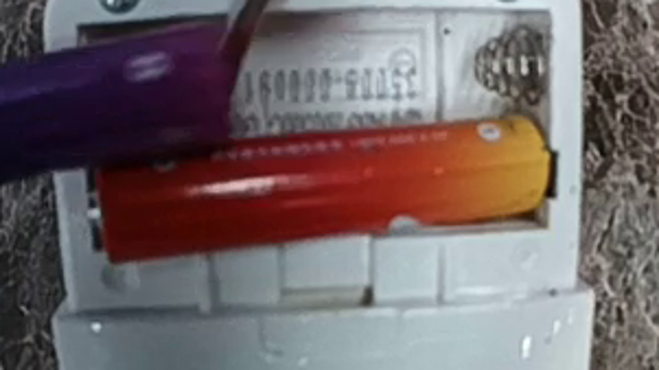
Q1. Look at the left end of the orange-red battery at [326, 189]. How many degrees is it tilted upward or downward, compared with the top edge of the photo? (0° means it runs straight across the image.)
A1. 7 degrees down.

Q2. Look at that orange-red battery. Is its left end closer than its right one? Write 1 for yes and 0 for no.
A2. 1

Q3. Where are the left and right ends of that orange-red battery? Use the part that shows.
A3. [102, 218] and [551, 161]

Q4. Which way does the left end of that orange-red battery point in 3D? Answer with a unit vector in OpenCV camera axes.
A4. (-0.98, 0.12, -0.16)

